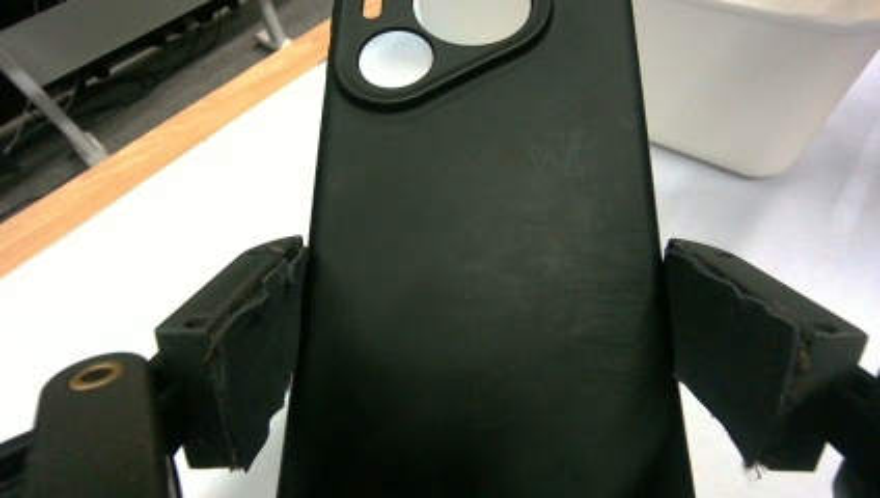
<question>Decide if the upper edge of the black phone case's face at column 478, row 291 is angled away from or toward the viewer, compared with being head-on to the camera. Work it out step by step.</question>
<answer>Normal (right, down, forward): x=0.03, y=-0.28, z=-0.96
Result: away</answer>
